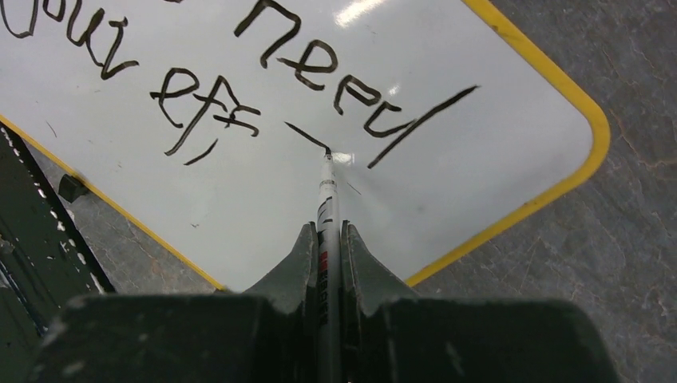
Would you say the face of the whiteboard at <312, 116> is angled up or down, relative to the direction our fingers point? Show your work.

Normal (right, down, forward): (-0.32, 0.50, -0.80)
Fingers: (0.00, -0.77, 0.63)
Result: up

